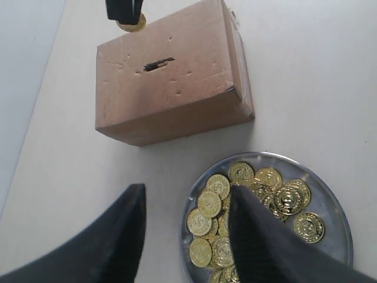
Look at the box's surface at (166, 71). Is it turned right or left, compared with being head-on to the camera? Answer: left
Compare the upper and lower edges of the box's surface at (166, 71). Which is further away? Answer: upper
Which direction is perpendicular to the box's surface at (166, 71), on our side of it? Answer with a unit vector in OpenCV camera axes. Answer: [-0.45, -0.24, -0.86]
